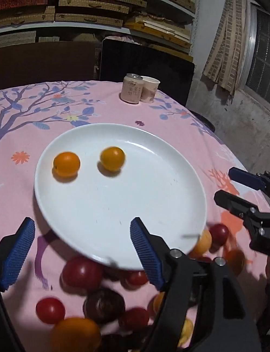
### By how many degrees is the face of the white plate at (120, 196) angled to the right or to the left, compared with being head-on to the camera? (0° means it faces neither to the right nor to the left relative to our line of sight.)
Right by 18 degrees.

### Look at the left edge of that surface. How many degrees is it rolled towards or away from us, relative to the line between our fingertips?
Towards by 4 degrees.

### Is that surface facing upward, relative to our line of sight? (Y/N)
Y

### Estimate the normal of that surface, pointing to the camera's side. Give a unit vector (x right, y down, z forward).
x=0.31, y=-0.66, z=-0.68

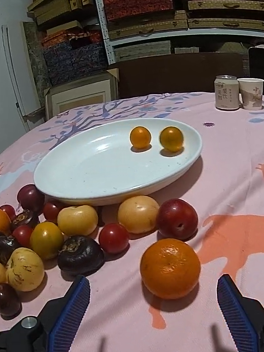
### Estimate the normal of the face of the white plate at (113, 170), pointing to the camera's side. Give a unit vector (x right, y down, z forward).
x=-0.18, y=-0.84, z=-0.50

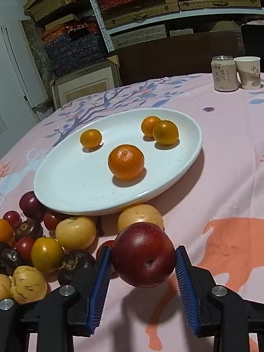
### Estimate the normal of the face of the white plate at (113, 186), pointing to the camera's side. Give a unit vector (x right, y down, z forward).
x=-0.27, y=-0.77, z=-0.58

